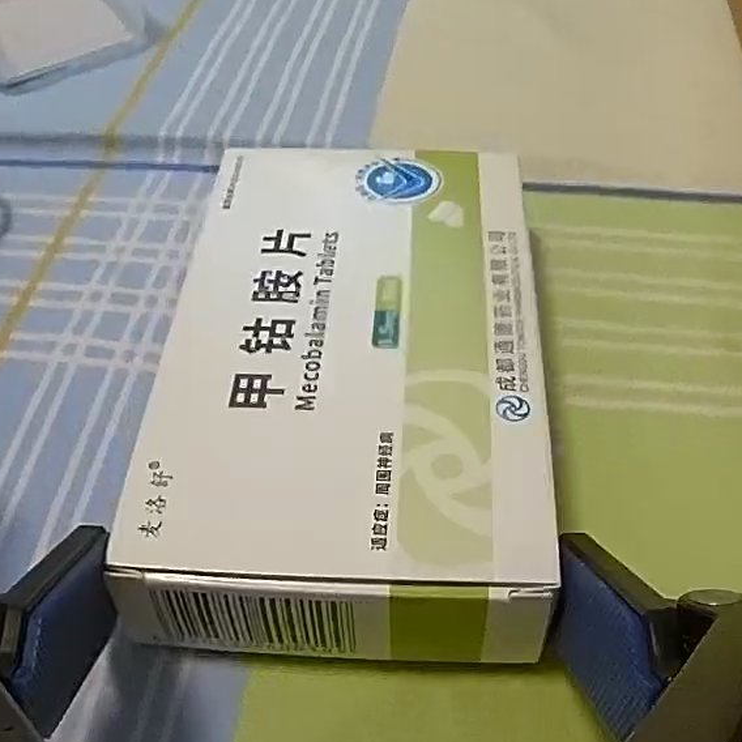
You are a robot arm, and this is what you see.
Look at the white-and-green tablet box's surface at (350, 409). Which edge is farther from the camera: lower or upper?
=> the upper edge
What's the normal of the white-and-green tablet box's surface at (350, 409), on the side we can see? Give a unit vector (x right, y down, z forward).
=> (0.01, -0.66, -0.75)
